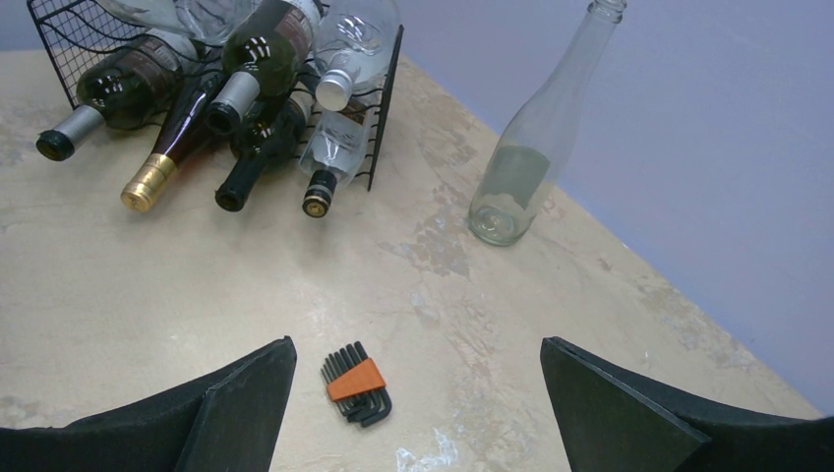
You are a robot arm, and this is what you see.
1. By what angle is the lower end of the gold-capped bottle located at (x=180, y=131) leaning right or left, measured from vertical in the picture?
28° left
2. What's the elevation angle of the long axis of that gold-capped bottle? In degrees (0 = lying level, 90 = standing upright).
9°
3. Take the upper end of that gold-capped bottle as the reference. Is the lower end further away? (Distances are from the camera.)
no
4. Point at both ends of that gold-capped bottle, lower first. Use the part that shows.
(x=138, y=212) and (x=223, y=52)
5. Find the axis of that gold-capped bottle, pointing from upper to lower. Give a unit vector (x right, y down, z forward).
[-0.05, 0.82, -0.57]
